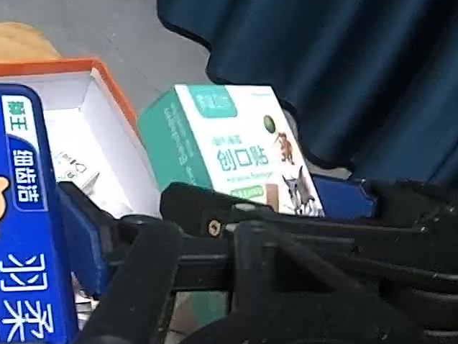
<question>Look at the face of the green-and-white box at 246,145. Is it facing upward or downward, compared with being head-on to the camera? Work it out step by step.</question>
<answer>Normal (right, down, forward): [0.67, -0.44, -0.60]
Result: up</answer>
